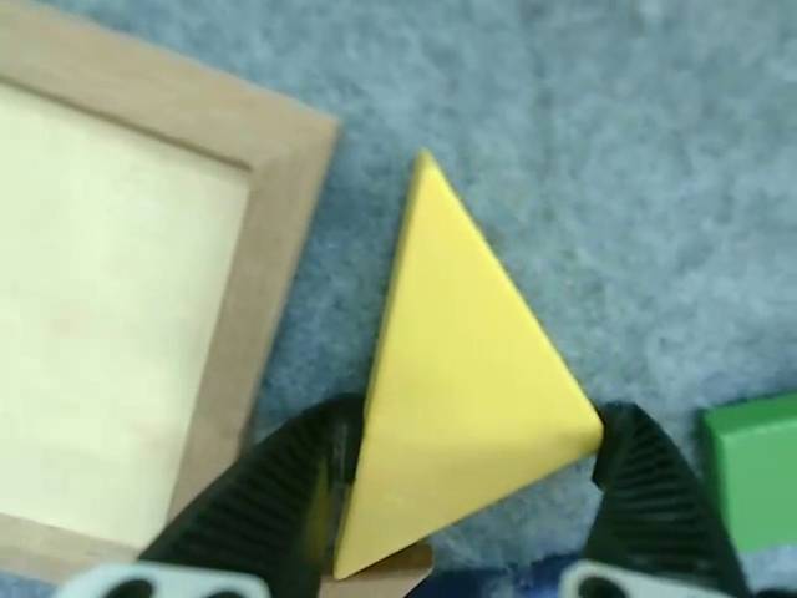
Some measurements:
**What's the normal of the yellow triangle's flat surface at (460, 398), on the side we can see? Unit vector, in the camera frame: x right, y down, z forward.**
(-0.01, 0.36, -0.93)

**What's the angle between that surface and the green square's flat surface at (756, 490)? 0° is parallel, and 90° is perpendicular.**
6 deg

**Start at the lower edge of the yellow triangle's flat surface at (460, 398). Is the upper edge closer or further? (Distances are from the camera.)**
Closer

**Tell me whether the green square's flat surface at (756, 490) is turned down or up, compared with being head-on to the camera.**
Down

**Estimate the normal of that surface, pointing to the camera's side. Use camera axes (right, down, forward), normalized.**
(-0.05, 0.45, -0.89)

